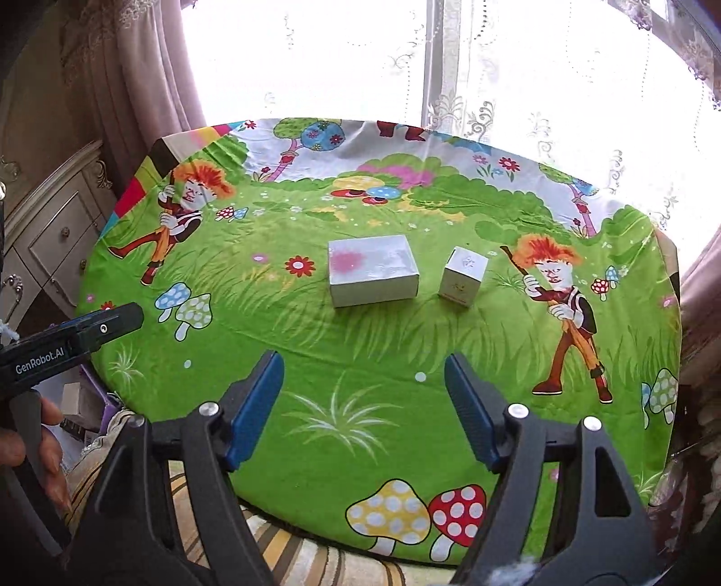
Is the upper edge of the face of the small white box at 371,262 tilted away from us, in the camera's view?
yes
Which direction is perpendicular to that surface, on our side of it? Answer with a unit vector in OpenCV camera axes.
(-0.04, -0.63, -0.78)
